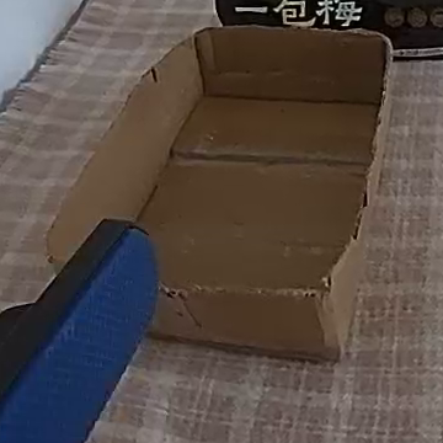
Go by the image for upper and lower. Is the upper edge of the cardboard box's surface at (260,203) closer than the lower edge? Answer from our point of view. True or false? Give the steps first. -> Normal (right, down, forward): [-0.18, -0.73, -0.66]
Result: False
